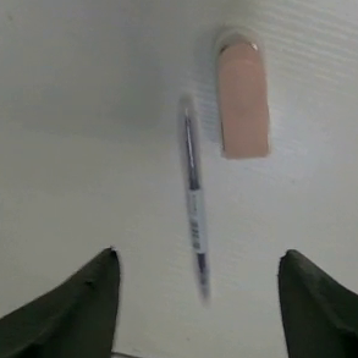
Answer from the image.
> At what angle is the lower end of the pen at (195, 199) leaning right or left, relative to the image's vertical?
6 deg right.
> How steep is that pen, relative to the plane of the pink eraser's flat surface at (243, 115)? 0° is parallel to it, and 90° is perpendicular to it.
9 deg.
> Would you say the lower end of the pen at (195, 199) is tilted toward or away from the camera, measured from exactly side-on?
Away from the camera.
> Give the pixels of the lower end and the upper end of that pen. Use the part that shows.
(205, 302) and (185, 97)
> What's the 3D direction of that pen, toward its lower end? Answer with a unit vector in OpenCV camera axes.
(0.10, 0.85, 0.51)
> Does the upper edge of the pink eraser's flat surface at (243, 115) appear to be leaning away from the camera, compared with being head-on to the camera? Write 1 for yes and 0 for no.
0
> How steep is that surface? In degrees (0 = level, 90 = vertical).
9 deg.
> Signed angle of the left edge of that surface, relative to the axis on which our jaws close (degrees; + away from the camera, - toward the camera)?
1
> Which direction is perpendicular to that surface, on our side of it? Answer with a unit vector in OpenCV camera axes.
(-0.05, 0.65, -0.76)
